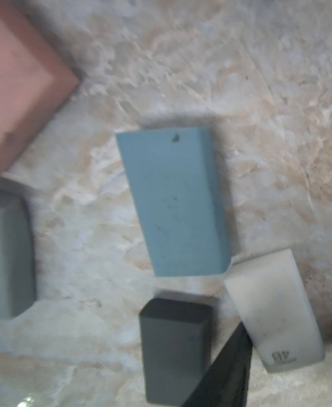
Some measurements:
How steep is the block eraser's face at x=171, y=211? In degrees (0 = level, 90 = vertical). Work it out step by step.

Normal (right, down, forward): [-0.48, 0.33, -0.81]
Up: [-0.48, 0.32, -0.82]
Result: 0°

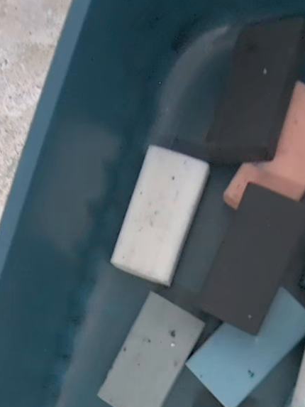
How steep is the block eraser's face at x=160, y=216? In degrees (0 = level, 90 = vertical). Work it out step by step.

Normal (right, down, forward): [-0.15, -0.30, -0.94]
Up: [-0.15, -0.29, -0.94]
Result: 1°

